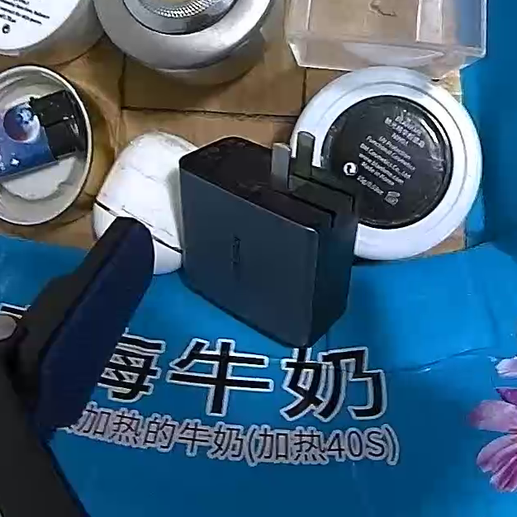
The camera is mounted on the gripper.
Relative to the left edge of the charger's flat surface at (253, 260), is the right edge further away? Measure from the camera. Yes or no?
no
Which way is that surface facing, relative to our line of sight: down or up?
down
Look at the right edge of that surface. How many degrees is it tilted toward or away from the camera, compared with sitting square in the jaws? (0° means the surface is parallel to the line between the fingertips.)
28° toward
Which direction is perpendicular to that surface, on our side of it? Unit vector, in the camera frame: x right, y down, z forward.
(-0.59, 0.46, -0.66)
